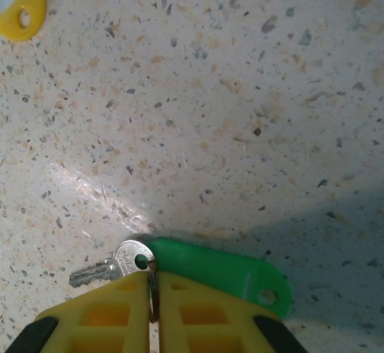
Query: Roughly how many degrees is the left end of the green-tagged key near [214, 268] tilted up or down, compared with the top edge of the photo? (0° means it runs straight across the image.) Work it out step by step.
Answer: Ends: left [146, 245]; right [293, 294]
Result: up by 18°
